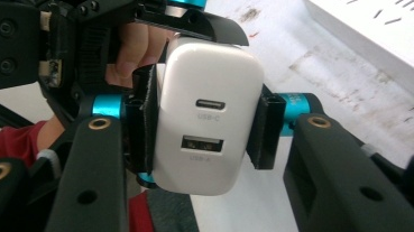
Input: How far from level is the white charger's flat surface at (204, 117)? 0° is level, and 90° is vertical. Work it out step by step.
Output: Normal (right, down, forward): x=0.14, y=0.37, z=-0.92
Up: x=-0.59, y=-0.55, z=-0.59
Result: 75 degrees
